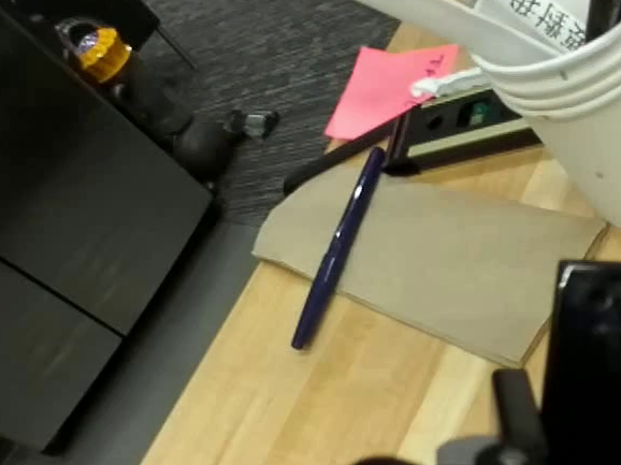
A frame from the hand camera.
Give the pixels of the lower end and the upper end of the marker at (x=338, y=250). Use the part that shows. (x=297, y=349) and (x=380, y=148)
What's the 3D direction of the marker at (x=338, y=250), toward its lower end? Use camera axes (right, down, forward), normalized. (-0.37, 0.85, -0.38)
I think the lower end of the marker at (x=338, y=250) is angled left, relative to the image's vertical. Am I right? Yes.
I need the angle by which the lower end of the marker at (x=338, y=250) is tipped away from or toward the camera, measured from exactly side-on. 23 deg toward.
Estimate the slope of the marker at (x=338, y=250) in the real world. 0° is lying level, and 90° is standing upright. 2 deg.
